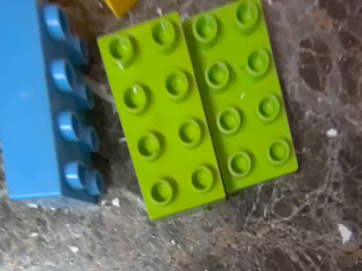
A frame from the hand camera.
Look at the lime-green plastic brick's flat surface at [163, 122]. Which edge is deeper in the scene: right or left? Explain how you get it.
Normal (right, down, forward): (-0.13, -0.27, -0.95)
Result: left
